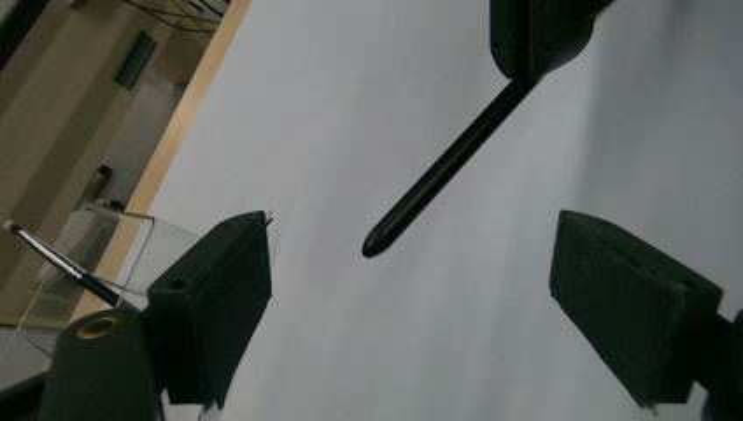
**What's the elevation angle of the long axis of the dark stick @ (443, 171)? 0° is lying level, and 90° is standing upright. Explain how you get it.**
Ends: lower (365, 255); upper (530, 76)
Axis, upper to lower (right, down, forward): (-0.67, 0.70, -0.25)
Up: (-0.48, -0.39, -0.79)
Result: 14°

